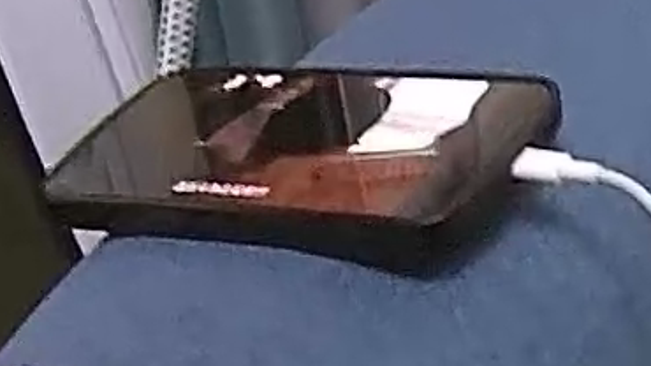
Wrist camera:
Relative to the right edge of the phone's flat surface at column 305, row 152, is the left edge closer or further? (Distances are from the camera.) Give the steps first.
Normal (right, down, forward): (-0.27, -0.84, -0.48)
Result: further

